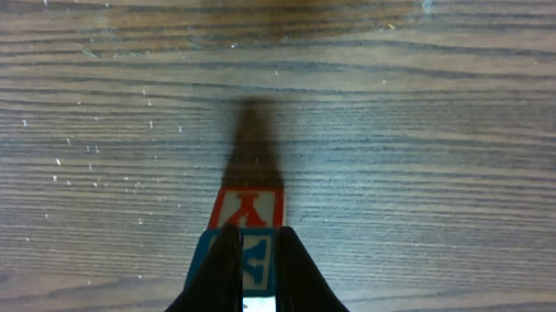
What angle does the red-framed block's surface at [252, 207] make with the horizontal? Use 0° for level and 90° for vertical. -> 89 degrees
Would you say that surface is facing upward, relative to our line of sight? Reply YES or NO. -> YES
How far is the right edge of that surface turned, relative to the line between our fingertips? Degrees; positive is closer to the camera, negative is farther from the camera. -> 0
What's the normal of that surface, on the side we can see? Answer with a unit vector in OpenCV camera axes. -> (0.02, -0.85, -0.53)
